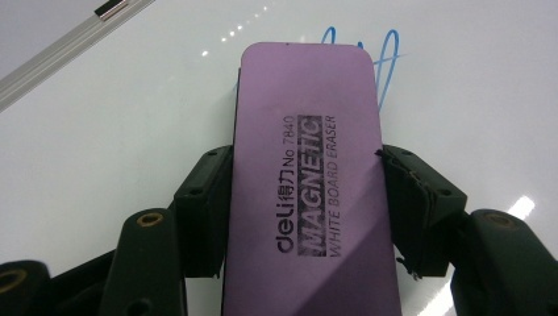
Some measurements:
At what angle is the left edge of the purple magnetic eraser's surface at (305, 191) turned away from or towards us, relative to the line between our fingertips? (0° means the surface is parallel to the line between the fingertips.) 1° away.
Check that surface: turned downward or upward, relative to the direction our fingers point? Up.
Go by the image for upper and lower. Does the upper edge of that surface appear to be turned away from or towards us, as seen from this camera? Away.
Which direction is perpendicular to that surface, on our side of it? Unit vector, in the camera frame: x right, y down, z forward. (-0.01, -0.33, -0.94)
